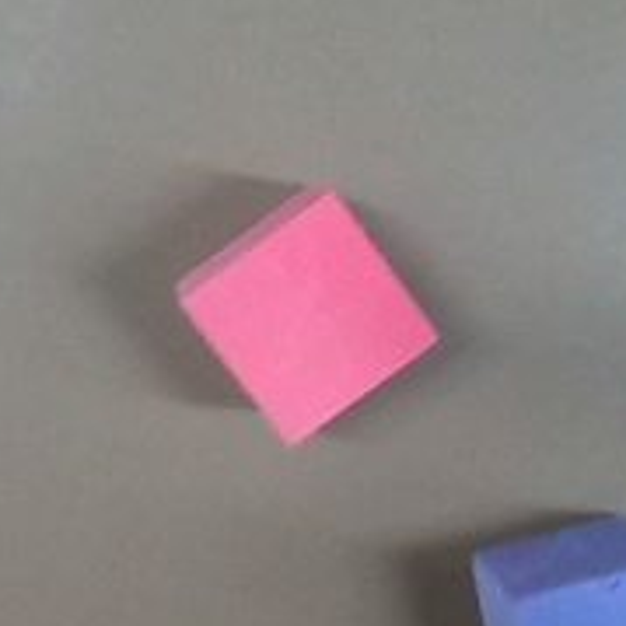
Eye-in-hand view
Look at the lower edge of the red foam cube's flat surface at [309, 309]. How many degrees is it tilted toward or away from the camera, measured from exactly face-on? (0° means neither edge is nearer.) 8° away.
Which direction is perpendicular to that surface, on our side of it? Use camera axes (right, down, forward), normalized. x=0.13, y=0.13, z=-0.98
